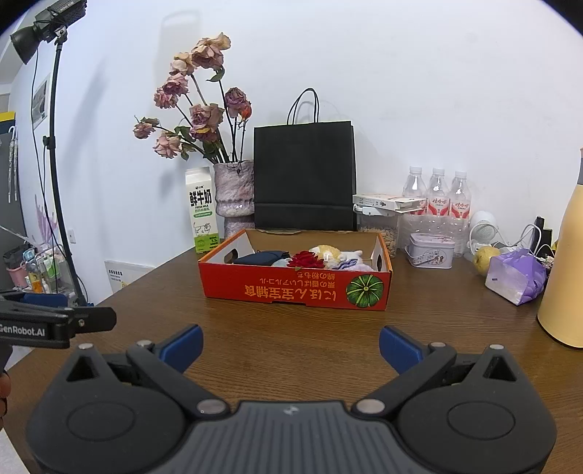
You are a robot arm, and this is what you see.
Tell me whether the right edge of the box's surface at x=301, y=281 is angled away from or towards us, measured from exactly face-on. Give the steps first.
Normal (right, down, forward): x=-0.21, y=0.33, z=-0.92
Result: Towards us.
